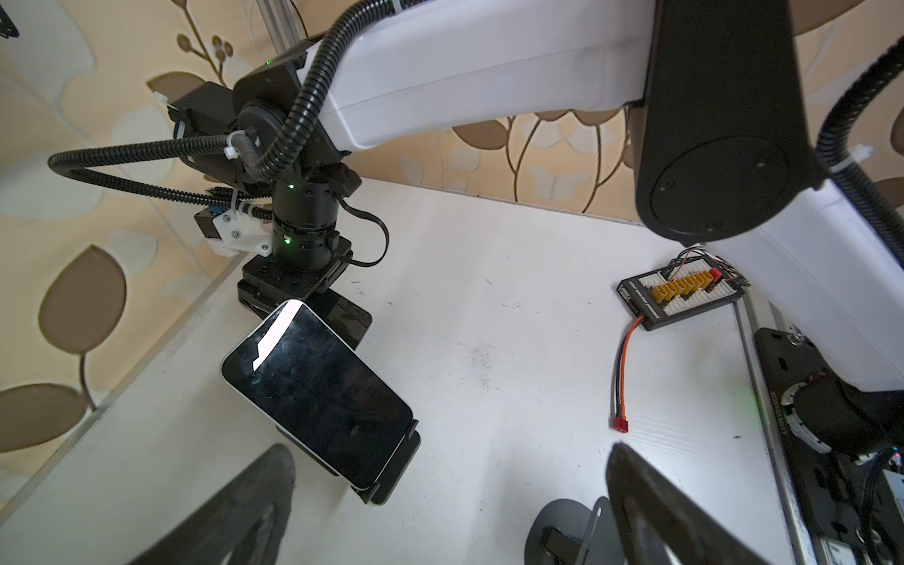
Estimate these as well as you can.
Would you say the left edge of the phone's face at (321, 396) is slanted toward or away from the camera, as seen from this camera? Toward
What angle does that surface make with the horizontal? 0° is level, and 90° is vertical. 44 degrees
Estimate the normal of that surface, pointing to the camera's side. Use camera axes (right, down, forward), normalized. (0.55, -0.16, -0.82)
